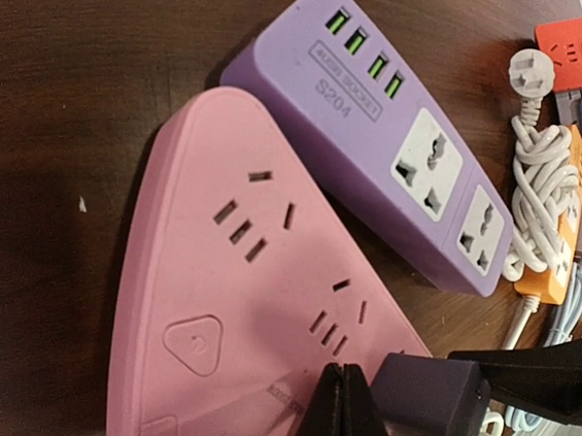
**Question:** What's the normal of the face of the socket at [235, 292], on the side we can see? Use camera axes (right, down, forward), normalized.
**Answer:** [0.56, -0.05, -0.83]

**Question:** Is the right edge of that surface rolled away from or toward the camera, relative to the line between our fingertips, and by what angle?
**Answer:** Away from the camera by 42 degrees

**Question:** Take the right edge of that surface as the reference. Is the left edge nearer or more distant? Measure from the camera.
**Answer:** Nearer

